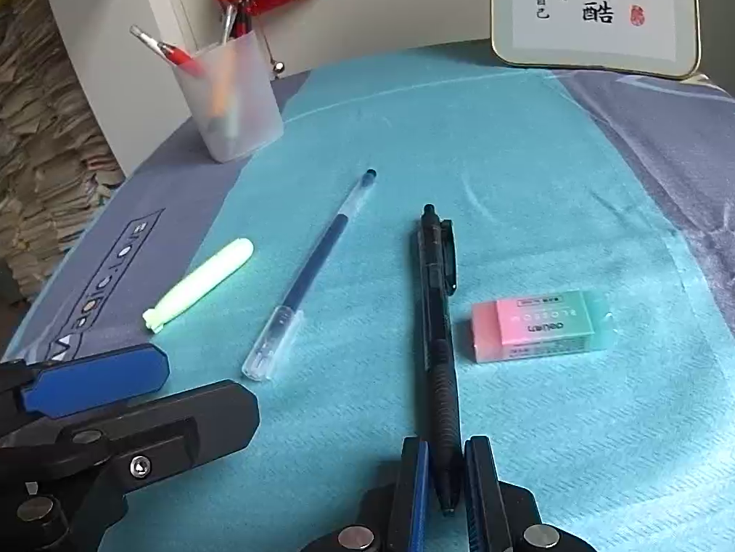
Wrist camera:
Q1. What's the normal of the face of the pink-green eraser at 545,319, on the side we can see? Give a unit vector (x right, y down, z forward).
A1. (-0.25, -0.69, -0.68)

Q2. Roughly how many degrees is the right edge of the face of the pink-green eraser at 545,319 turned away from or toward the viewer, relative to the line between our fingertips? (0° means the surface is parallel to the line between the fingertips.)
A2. 8 degrees toward

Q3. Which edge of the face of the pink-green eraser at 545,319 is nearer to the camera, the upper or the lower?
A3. Lower

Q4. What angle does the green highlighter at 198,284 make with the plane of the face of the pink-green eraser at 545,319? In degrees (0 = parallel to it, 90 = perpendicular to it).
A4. 4 degrees

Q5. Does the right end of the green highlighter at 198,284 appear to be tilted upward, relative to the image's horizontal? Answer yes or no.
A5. Yes

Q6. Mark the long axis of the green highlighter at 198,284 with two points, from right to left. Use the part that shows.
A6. 252,243 and 146,327

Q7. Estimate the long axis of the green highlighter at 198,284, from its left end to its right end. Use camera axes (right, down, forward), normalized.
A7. (0.71, -0.57, 0.41)

